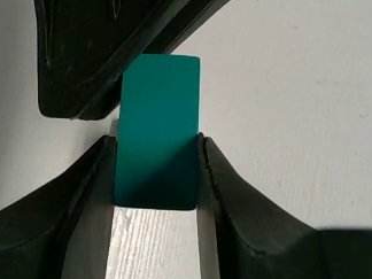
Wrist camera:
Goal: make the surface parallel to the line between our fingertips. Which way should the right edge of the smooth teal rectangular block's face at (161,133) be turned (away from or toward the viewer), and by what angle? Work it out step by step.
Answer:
Normal (right, down, forward): (0.09, -0.21, -0.97)
Line between the fingertips: (1.00, 0.01, 0.02)
Result: turn it 4° toward the viewer
